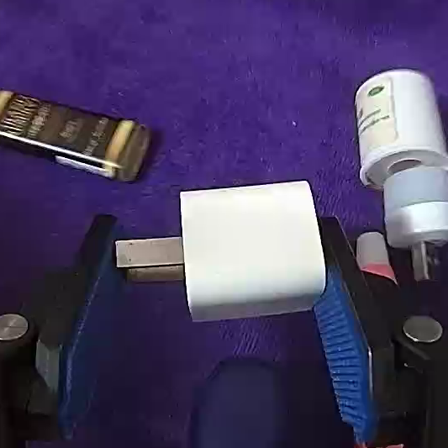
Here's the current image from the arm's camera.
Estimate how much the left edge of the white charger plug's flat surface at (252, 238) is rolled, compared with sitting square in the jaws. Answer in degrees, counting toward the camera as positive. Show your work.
Normal (right, down, forward): [-0.03, -0.31, -0.95]
Line between the fingertips: [1.00, 0.00, 0.02]
Result: -3
